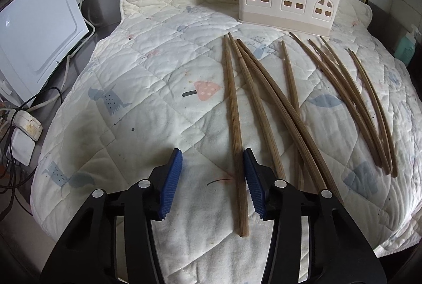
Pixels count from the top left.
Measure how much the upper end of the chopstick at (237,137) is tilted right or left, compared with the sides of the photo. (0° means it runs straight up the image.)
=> 5° left
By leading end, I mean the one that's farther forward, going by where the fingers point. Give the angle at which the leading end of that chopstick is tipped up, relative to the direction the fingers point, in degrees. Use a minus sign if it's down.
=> 40
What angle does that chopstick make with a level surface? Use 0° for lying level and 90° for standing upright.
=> 1°
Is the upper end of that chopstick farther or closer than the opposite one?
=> farther
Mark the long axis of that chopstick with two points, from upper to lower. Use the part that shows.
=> (225,36) and (242,237)
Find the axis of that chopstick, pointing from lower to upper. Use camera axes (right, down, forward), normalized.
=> [-0.01, -0.91, 0.41]
